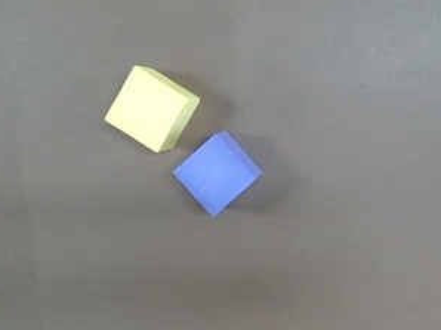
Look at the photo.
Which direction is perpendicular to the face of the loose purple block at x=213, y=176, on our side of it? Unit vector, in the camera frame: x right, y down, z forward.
(-0.18, 0.09, -0.98)
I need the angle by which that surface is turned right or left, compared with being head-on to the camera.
11 deg left
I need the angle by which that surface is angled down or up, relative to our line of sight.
6 deg down
